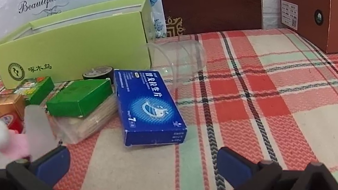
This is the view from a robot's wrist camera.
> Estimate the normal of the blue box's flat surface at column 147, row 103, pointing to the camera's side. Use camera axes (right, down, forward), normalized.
[0.15, -0.81, -0.57]
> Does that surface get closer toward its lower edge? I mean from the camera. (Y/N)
Y
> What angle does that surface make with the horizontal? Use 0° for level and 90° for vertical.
15 deg
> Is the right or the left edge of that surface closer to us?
The left edge
